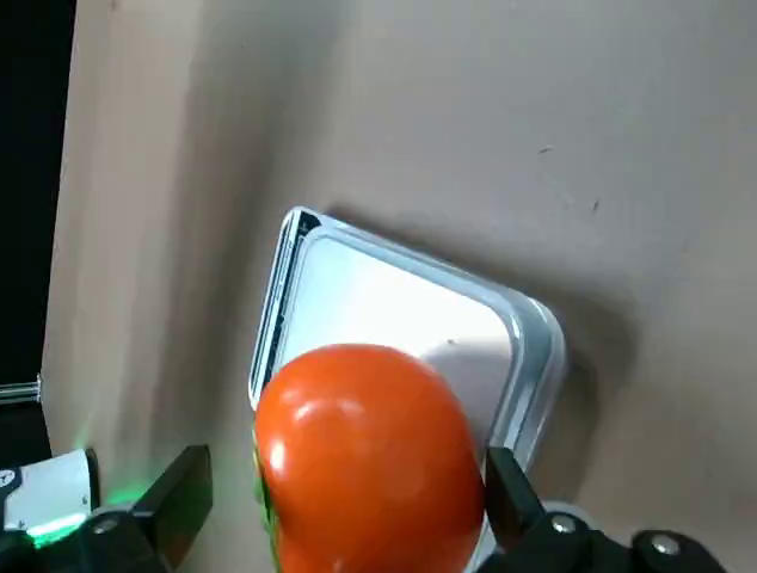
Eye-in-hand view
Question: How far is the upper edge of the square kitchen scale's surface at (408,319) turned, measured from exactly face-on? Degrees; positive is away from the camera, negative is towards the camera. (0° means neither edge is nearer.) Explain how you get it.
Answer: Normal (right, down, forward): x=-0.73, y=-0.06, z=-0.68
Result: 1

